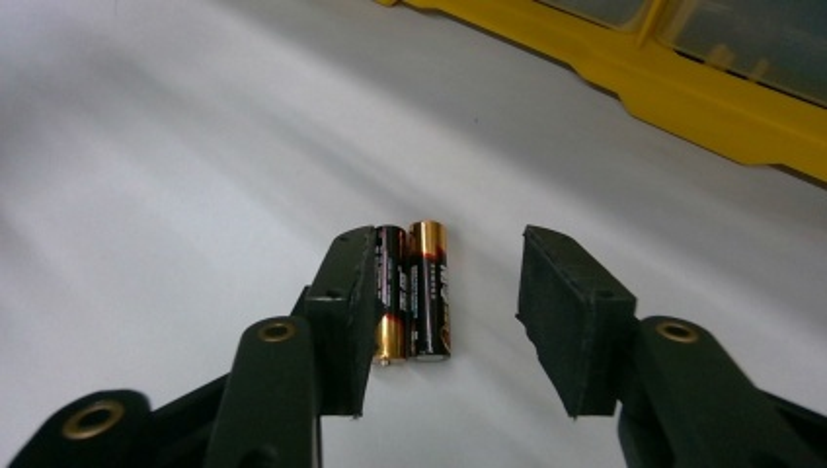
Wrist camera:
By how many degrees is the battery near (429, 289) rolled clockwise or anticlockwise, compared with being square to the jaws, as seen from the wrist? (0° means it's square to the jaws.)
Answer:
anticlockwise by 2°
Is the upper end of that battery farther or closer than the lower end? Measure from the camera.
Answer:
farther
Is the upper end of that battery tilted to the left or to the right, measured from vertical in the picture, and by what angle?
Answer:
left by 3°
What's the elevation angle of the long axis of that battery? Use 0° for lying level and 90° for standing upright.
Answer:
2°
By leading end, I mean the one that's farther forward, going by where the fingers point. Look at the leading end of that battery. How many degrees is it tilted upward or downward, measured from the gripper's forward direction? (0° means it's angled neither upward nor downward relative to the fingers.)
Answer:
up by 47°
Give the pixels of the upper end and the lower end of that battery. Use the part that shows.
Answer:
(426, 221) and (432, 360)
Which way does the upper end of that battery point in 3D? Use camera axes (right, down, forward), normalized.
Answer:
(-0.03, -0.90, 0.44)
